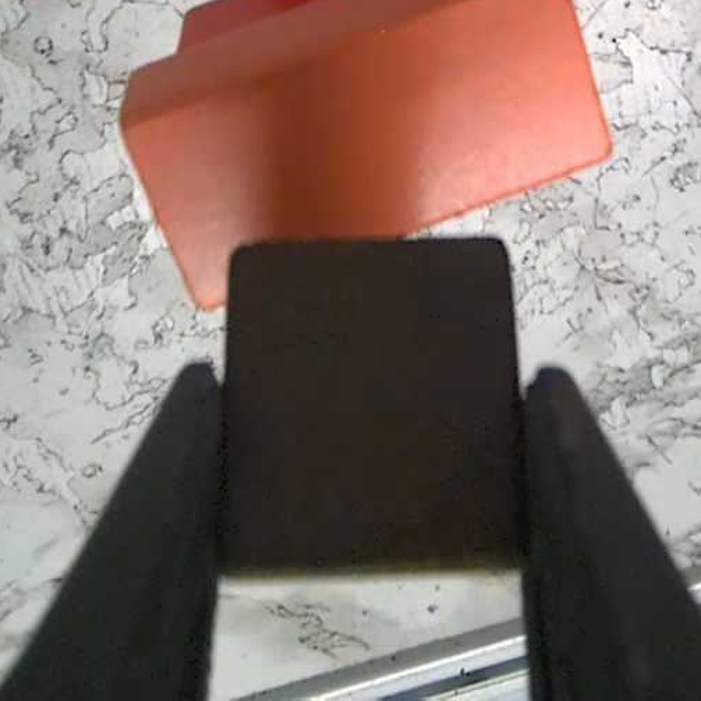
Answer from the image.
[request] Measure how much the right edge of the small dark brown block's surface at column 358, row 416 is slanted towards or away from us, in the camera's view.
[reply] 0°
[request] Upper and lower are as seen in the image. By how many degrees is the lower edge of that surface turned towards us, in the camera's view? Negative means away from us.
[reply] 2
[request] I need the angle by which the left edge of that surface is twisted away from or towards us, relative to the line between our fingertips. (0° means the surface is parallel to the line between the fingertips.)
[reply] 0°
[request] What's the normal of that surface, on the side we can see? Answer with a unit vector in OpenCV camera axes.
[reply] [-0.01, -0.09, -1.00]
